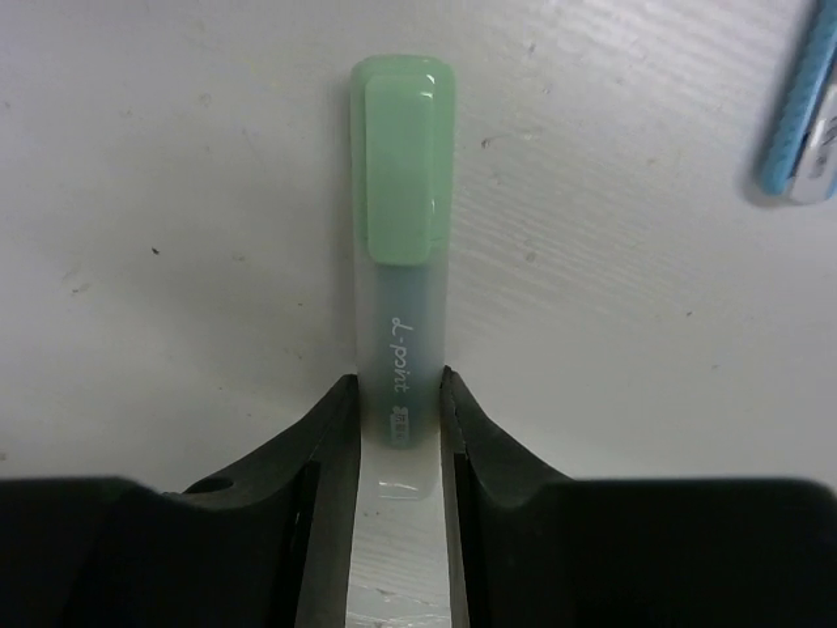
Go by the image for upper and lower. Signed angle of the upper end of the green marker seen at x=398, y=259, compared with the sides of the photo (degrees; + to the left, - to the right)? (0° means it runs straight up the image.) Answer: -1
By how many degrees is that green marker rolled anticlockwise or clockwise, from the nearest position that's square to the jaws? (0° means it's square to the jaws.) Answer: 3 degrees clockwise
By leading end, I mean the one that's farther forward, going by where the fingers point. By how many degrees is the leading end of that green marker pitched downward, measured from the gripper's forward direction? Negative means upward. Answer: -64
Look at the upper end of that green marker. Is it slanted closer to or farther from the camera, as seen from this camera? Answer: closer
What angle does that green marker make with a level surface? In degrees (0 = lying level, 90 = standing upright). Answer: 4 degrees
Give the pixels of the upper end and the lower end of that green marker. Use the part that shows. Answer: x=402, y=55 and x=395, y=448
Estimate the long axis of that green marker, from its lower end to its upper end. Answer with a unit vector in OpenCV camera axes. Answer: (0.03, -0.91, -0.41)
